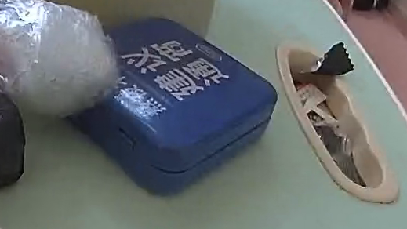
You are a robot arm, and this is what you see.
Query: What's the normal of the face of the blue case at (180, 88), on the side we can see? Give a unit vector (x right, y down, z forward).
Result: (0.27, -0.76, -0.59)
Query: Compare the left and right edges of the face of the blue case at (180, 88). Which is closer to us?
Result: Left.
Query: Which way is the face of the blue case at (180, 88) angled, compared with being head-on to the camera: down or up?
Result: Up.
